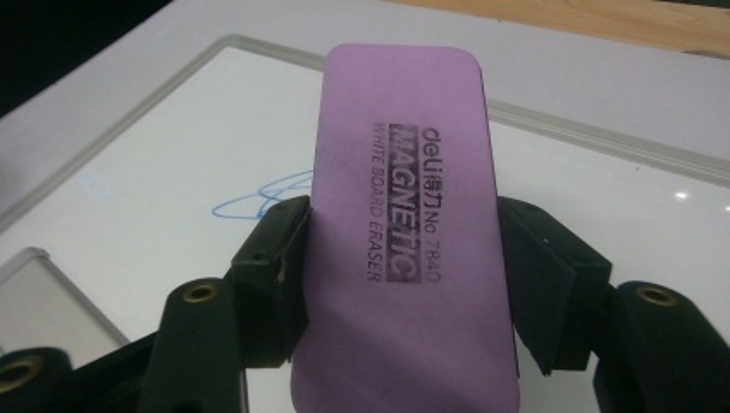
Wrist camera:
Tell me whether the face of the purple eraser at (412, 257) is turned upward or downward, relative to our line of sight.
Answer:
Upward
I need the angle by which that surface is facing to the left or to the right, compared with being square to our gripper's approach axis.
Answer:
To the left by 3 degrees
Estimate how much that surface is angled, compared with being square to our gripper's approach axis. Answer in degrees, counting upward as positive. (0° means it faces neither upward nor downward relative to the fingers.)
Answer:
38
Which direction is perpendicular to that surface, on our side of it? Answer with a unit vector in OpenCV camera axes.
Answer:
[-0.03, -0.36, -0.93]
